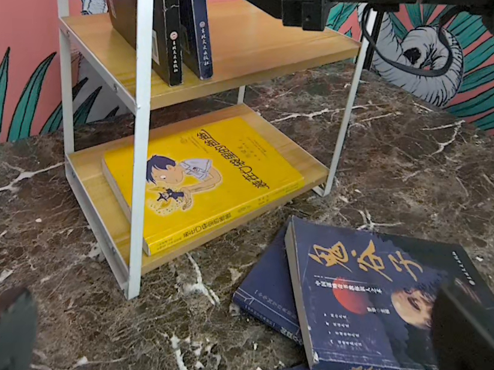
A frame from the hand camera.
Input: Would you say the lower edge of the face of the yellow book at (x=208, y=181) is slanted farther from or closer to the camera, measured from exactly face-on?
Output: Closer.
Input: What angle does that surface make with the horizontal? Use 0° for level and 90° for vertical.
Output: 3°.
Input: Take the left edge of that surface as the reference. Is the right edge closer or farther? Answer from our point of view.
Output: Farther.
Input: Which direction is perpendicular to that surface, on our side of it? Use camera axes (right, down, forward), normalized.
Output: [0.15, -0.74, -0.66]
